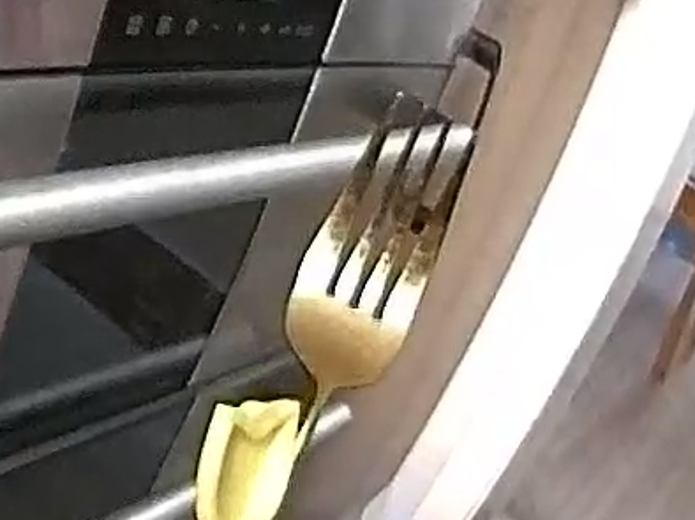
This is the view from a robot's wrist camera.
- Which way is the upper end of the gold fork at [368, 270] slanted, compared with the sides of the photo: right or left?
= Right.
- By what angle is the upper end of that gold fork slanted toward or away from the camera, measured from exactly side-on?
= Away by 7 degrees.
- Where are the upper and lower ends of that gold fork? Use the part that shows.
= [429, 106] and [299, 432]
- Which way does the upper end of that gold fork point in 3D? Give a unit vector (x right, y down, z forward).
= [0.39, -0.91, 0.12]
